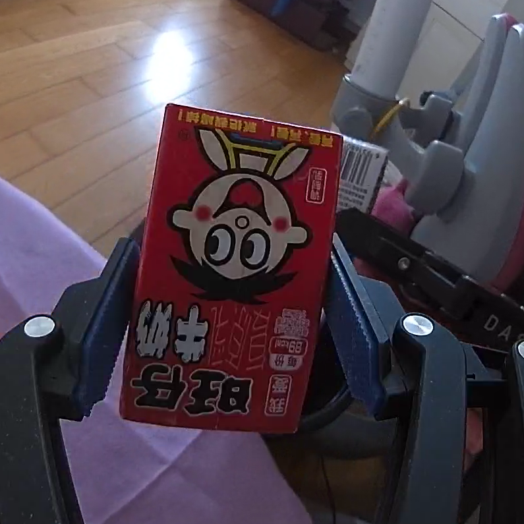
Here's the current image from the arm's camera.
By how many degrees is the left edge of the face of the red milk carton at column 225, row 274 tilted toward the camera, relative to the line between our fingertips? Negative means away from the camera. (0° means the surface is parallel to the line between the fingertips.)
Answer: 3
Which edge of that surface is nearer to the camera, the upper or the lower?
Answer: the upper edge
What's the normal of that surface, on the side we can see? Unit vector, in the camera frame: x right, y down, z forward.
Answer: x=0.17, y=0.13, z=-0.98
